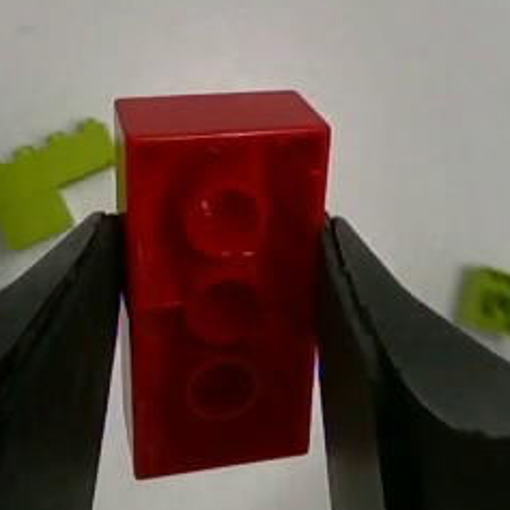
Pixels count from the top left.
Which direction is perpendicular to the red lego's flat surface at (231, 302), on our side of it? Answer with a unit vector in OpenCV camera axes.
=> (0.16, 0.45, -0.88)
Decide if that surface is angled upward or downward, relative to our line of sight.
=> down
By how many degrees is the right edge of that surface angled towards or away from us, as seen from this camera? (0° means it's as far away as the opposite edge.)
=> 9° away
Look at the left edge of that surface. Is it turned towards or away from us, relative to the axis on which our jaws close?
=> towards
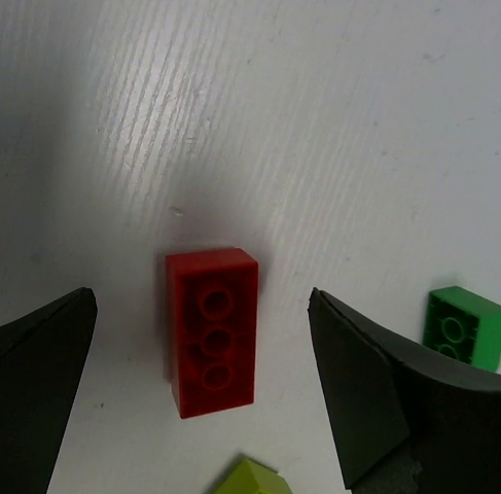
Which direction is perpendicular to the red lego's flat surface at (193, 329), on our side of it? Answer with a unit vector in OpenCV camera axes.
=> (0.35, 0.29, -0.89)
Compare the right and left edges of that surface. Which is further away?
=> right
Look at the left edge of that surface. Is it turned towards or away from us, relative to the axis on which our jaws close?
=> towards
